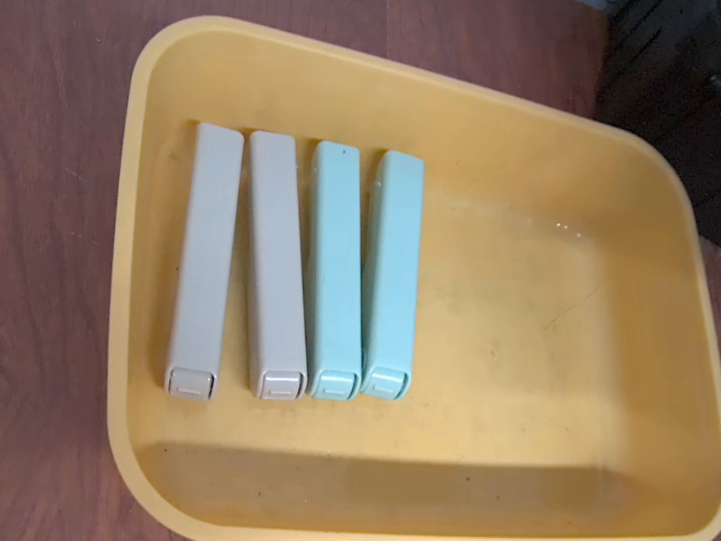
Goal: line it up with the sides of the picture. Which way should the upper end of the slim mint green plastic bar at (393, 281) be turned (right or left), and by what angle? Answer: turn it 3° left
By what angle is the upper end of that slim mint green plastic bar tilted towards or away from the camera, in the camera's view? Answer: 31° away
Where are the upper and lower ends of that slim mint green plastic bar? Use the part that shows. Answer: (400, 150) and (387, 398)
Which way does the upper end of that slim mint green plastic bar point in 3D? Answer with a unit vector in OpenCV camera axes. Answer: x=0.05, y=-0.86, z=0.51
